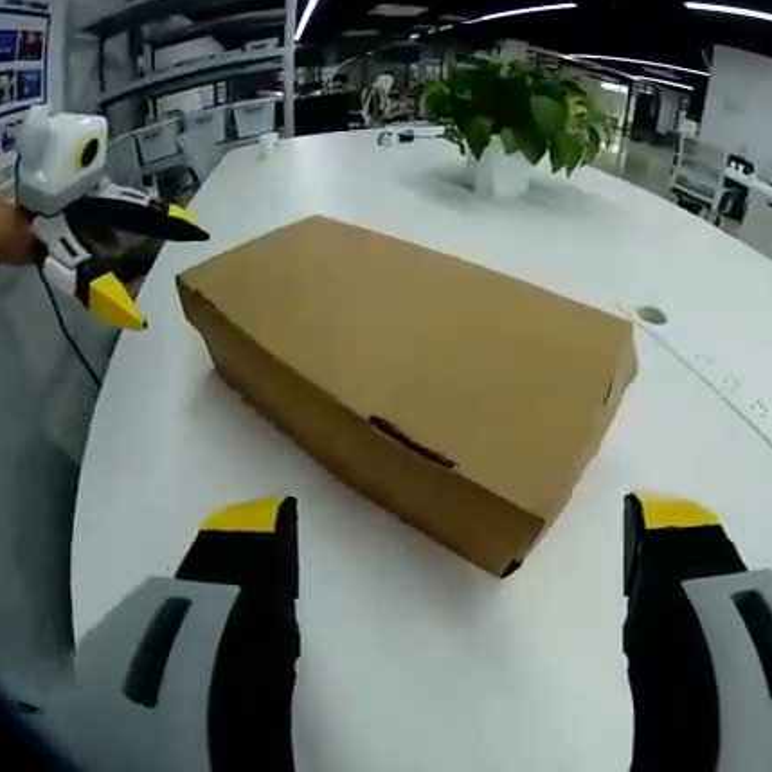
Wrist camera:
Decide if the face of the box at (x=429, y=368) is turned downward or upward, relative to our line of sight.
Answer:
Up.
